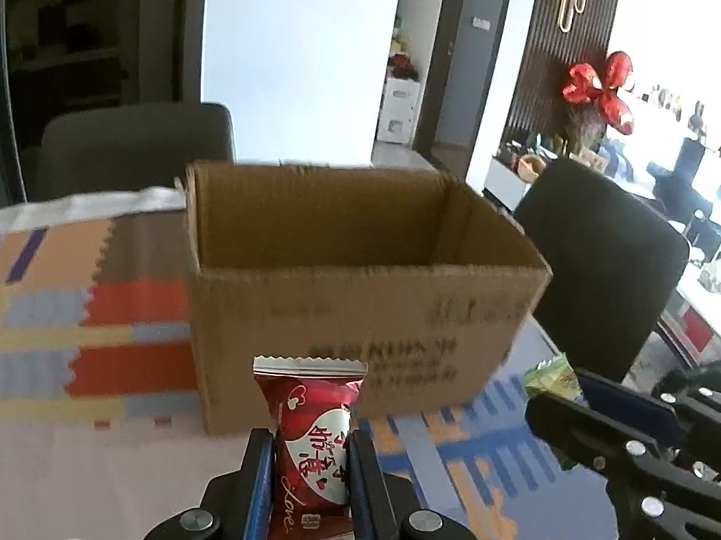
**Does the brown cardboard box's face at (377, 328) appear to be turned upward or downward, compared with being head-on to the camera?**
downward

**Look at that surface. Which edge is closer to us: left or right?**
the left edge

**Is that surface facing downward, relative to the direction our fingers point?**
yes

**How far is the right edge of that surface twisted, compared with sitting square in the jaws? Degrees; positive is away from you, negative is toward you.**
11

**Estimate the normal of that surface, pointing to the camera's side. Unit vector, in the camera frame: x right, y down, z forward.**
(0.28, 0.60, -0.75)

